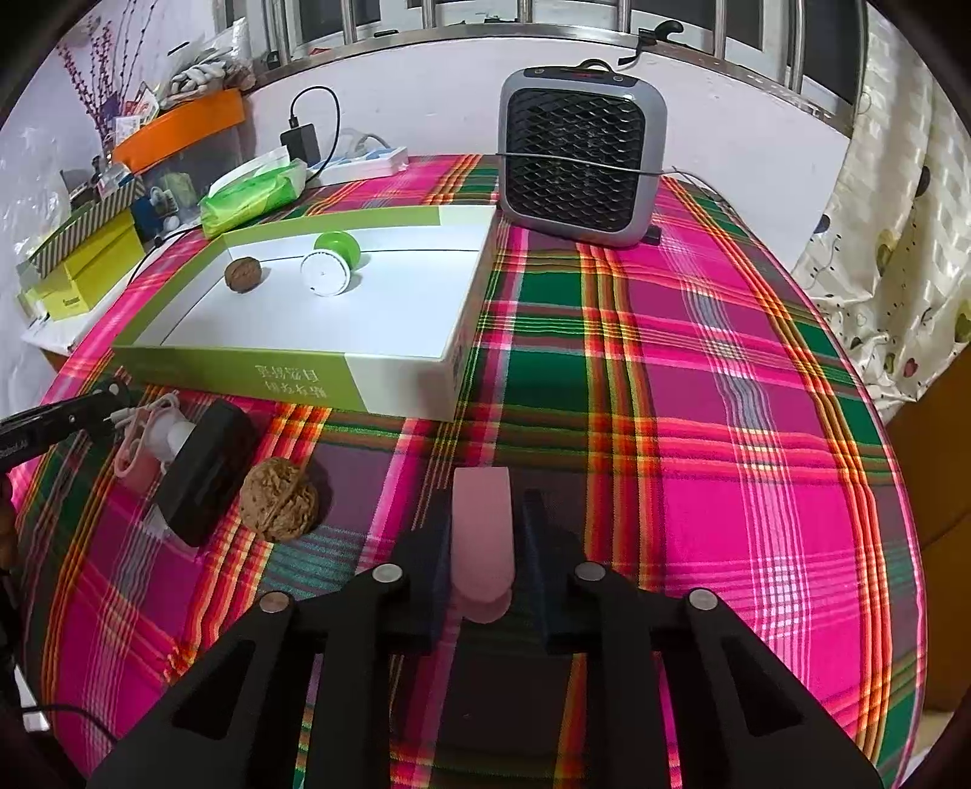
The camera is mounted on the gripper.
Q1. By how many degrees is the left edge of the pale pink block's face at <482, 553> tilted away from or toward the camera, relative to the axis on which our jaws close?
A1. away from the camera by 1°

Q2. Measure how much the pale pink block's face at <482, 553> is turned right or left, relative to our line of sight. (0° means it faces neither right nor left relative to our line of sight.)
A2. left by 1°

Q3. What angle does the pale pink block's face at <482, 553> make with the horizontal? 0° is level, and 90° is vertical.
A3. 1°

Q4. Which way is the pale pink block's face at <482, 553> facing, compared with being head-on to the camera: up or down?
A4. up

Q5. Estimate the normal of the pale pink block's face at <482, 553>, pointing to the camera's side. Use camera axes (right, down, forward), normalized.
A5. [-0.01, -0.63, -0.77]

